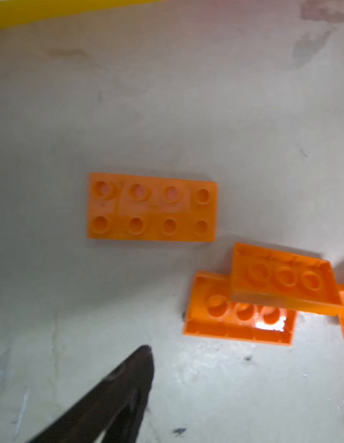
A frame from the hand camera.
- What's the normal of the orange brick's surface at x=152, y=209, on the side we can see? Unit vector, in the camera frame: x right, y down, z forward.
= [-0.12, 0.05, -0.99]
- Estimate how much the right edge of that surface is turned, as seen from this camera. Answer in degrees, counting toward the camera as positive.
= 11
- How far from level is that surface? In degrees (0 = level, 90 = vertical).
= 2 degrees
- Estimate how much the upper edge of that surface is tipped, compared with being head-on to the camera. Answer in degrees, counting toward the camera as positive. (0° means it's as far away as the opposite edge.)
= 0
